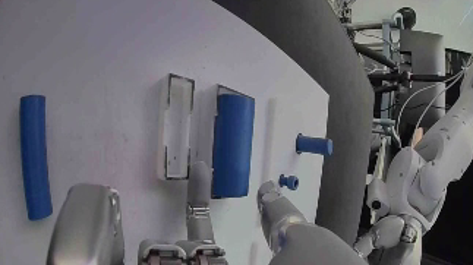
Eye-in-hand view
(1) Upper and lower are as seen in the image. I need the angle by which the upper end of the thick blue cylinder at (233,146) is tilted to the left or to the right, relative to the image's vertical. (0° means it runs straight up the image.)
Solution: 4 deg to the right
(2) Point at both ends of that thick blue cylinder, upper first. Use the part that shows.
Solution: (236,94) and (229,198)
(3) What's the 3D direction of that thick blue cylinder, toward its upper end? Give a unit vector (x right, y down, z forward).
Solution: x=0.09, y=-0.99, z=0.05
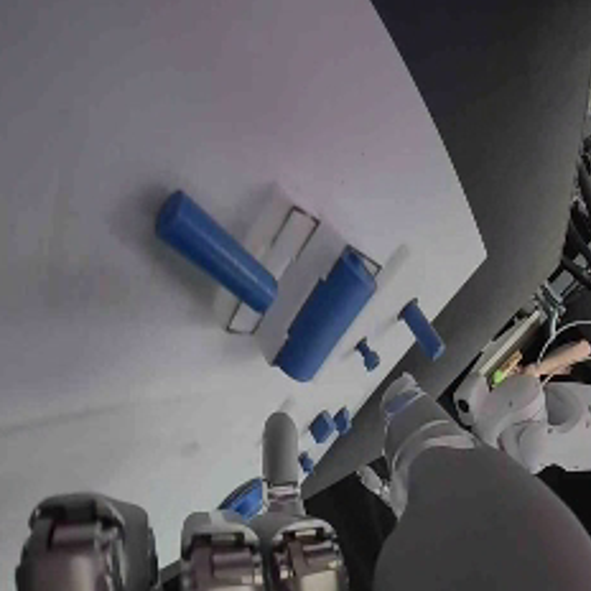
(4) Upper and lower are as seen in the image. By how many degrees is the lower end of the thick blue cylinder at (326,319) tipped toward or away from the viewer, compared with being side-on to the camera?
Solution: 20 deg away from the viewer
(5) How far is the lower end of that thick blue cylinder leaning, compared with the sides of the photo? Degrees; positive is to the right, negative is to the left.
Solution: -35
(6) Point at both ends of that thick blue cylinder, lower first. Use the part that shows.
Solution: (288,375) and (365,264)
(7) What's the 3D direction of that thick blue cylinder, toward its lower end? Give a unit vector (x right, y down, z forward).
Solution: x=-0.58, y=0.74, z=0.34
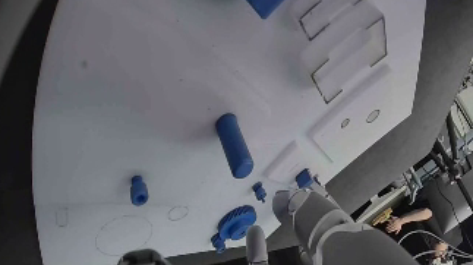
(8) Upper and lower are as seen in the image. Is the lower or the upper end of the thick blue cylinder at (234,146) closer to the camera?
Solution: the lower end
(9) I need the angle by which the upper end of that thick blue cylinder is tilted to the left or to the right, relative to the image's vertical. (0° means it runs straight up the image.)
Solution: 21 deg to the left
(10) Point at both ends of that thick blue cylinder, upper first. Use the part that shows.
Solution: (222,116) and (245,175)
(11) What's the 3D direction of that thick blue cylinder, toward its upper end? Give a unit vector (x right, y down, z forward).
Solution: x=-0.34, y=-0.69, z=0.64
